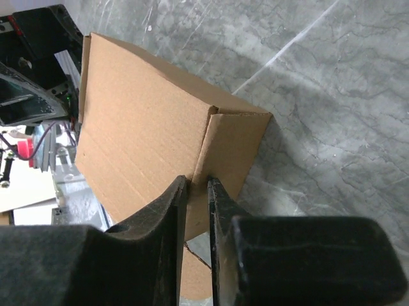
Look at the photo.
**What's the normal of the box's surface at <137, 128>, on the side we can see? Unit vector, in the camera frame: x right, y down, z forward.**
(-0.72, 0.08, -0.69)

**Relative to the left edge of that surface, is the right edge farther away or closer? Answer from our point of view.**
Closer

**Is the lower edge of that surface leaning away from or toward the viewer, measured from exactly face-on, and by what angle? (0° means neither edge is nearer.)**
Away from the viewer by 3 deg

